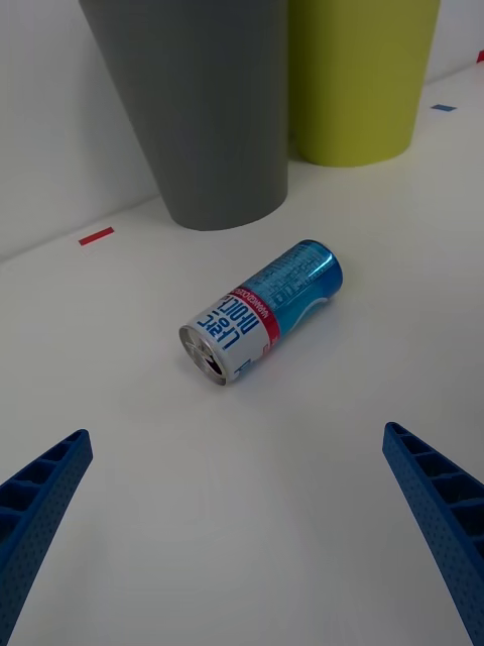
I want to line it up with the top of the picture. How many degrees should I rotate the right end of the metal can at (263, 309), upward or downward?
Turn it 40 degrees down.
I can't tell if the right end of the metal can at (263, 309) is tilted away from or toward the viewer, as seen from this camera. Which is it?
Away.
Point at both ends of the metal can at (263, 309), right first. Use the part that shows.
(331, 252) and (196, 364)
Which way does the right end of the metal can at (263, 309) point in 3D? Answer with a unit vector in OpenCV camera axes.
[0.70, -0.57, 0.43]
